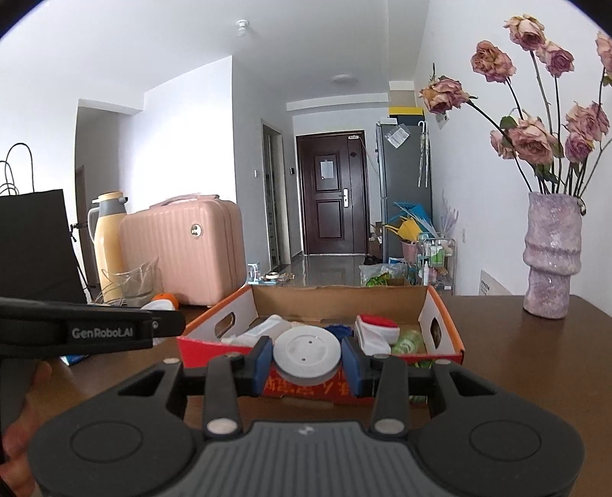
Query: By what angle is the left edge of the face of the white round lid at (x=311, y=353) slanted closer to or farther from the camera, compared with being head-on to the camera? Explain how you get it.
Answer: Normal (right, down, forward): [-0.03, -0.89, -0.45]
Result: 2 degrees farther
